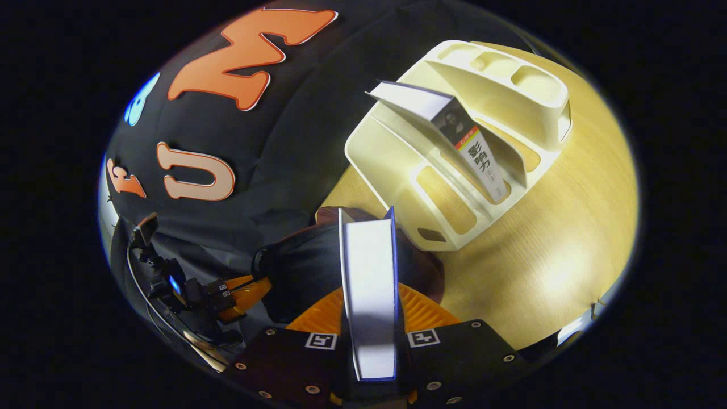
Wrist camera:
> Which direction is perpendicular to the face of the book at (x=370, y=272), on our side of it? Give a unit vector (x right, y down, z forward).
[-0.17, -0.21, -0.96]
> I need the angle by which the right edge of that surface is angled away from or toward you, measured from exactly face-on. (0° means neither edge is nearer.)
8 deg toward
